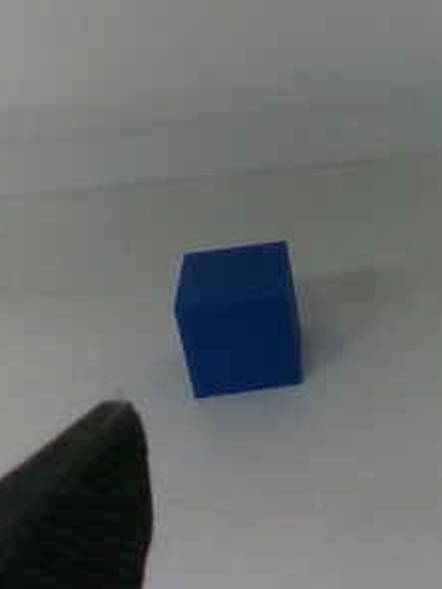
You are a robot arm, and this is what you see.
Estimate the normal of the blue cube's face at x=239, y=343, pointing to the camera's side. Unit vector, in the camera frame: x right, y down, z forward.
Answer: [0.00, 0.57, -0.82]
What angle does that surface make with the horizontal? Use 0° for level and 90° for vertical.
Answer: 86 deg
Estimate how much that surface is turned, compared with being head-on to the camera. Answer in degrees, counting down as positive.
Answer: 37
